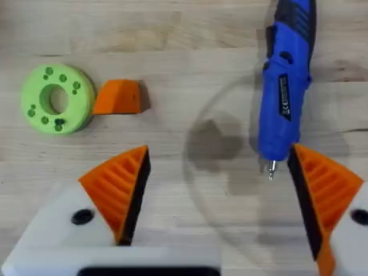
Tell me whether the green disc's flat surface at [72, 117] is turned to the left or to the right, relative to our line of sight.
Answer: To the left.
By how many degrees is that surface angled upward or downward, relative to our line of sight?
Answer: 1 degree downward.
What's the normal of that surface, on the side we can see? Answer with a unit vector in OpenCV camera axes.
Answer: x=-0.18, y=0.08, z=-0.98
